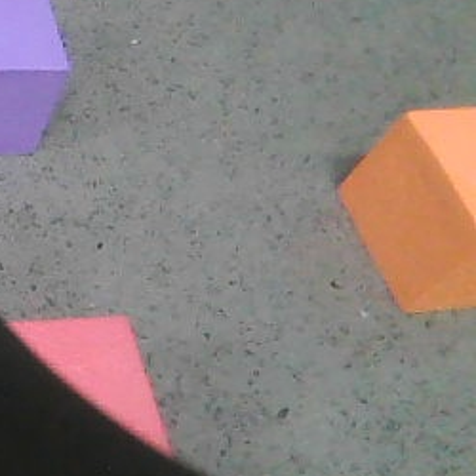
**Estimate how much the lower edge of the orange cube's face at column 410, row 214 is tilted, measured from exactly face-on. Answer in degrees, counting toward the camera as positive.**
-9

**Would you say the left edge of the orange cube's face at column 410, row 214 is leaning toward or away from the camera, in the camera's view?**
Away from the camera.

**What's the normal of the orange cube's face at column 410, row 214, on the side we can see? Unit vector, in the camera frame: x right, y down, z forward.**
[-0.86, 0.10, -0.49]

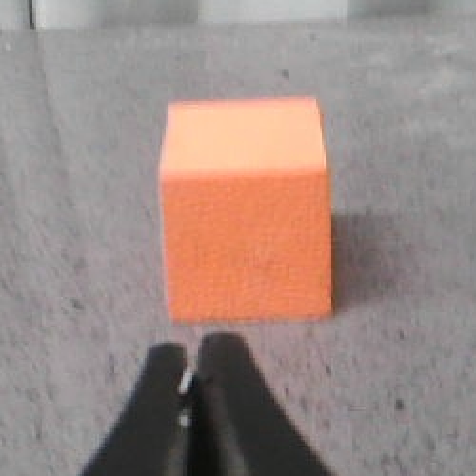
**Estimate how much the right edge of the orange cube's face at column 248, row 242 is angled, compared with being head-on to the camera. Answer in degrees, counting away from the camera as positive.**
1

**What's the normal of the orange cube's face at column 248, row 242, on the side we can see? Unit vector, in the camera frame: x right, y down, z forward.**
[0.00, 0.50, -0.86]

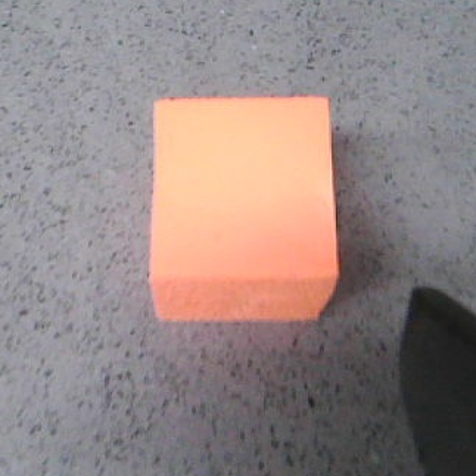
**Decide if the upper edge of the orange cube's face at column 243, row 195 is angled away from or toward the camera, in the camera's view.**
Away from the camera.

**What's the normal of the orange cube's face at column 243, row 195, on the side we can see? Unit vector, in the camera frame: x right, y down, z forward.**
[0.04, -0.31, -0.95]

